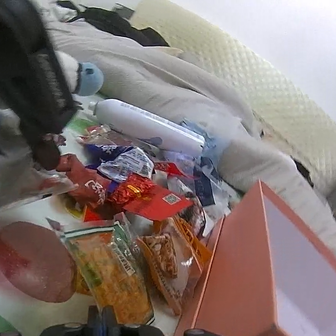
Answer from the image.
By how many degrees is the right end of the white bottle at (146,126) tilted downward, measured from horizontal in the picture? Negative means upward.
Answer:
21
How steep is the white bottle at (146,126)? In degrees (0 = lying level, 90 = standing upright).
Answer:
13 degrees
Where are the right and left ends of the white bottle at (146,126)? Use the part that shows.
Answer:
(202,150) and (89,106)
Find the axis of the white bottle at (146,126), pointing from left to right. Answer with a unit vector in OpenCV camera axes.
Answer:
[0.91, 0.37, 0.16]
